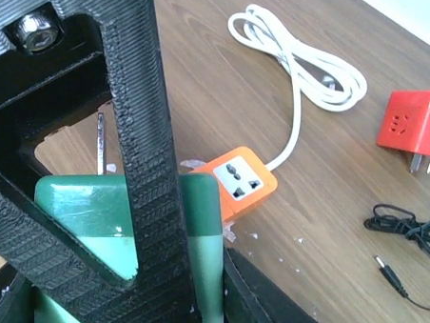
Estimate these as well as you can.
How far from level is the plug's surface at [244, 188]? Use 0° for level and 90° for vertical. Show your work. Normal (right, down, forward): (0.32, -0.51, -0.80)
Up: (0.30, -0.54, -0.79)
Result: 2°
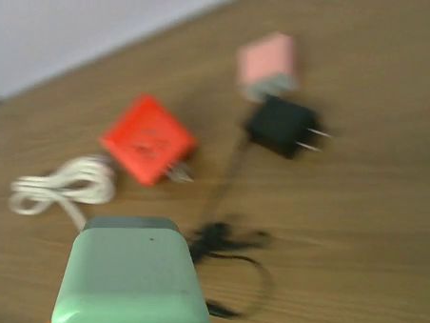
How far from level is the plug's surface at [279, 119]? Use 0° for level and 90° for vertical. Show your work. Normal (right, down, forward): (-0.48, -0.48, -0.74)
Up: (-0.46, -0.50, -0.73)
Result: 2°
